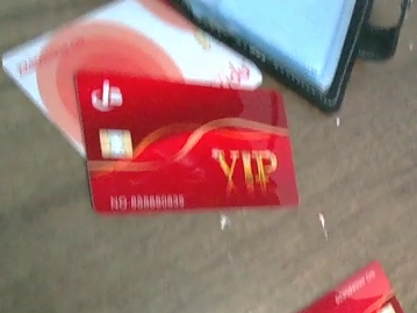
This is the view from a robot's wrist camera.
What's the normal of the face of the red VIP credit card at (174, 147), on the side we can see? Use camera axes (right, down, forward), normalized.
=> (0.33, -0.35, -0.88)
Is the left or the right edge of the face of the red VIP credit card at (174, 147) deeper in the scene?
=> Right.
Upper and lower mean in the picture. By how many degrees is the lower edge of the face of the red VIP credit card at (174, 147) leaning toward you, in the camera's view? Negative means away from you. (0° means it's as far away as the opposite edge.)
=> 22
